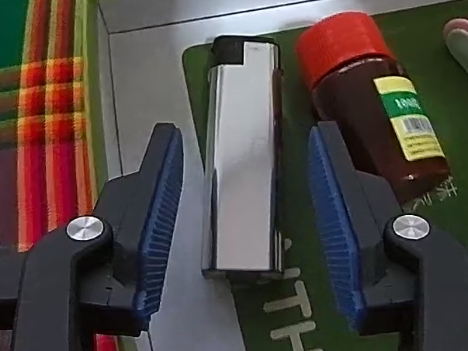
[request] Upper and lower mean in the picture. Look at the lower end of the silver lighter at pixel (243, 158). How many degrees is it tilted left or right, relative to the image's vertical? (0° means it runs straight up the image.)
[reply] 1 degree left.
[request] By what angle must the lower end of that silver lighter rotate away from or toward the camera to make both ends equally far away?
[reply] Turn it 21 degrees away from the camera.
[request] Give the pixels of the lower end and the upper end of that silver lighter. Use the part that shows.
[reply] (241, 280) and (245, 35)
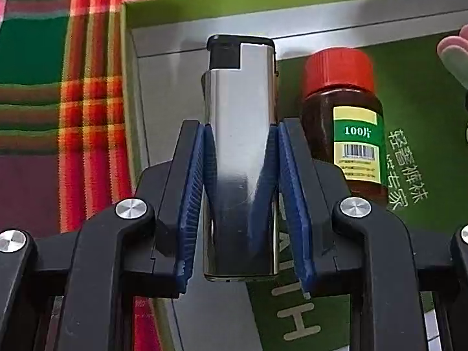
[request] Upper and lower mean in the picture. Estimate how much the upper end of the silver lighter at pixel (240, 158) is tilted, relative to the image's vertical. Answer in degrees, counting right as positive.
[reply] 0
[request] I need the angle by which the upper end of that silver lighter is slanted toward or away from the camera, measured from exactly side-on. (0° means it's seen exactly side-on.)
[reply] 7 degrees away.
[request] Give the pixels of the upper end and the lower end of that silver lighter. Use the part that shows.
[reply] (240, 35) and (241, 280)
